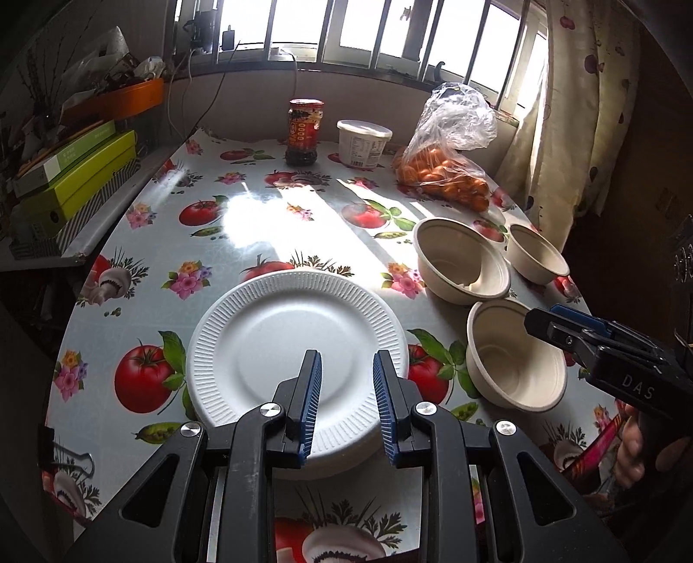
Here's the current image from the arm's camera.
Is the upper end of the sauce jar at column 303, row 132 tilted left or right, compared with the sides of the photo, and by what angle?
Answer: 7 deg right
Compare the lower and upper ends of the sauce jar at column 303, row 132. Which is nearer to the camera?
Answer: upper
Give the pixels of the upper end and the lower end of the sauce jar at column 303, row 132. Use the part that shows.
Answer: column 307, row 98 and column 299, row 166
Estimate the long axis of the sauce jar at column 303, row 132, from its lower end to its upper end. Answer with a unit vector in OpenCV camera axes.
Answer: [0.18, -0.69, -0.70]
